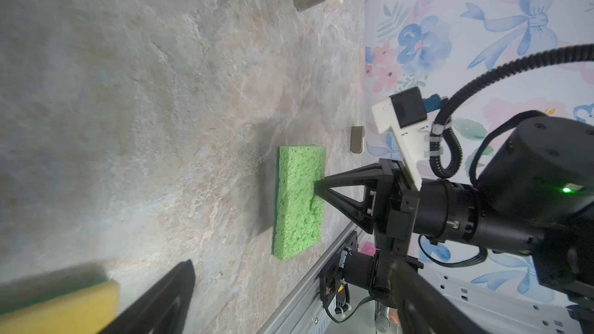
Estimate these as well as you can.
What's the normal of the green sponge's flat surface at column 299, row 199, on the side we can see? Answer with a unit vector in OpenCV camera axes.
x=0.73, y=0.13, z=-0.67
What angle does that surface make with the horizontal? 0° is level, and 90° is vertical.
11°
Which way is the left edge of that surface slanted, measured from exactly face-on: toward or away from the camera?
Toward the camera
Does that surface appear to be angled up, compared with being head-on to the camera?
No
